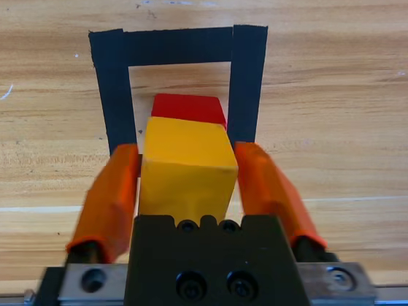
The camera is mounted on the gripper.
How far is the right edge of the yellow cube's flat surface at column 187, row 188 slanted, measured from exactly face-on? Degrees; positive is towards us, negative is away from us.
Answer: -3
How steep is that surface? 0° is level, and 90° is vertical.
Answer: 2°
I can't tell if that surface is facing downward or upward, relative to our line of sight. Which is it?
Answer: down
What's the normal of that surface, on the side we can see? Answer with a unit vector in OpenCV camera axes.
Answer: (0.10, 0.51, -0.86)
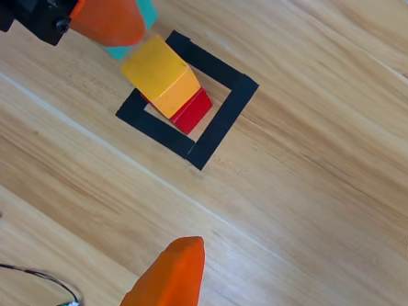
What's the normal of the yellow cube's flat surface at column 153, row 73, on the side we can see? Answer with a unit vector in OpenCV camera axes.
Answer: (-0.17, -0.17, -0.97)
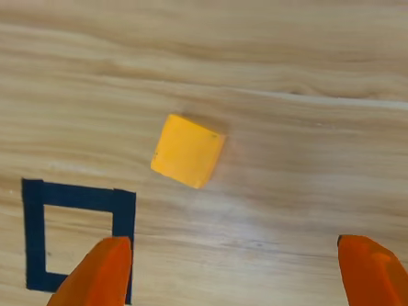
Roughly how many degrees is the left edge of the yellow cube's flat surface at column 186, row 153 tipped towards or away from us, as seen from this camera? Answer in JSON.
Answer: {"direction": "away", "degrees": 9}
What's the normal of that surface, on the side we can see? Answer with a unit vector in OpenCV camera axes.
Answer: (-0.11, 0.03, -0.99)
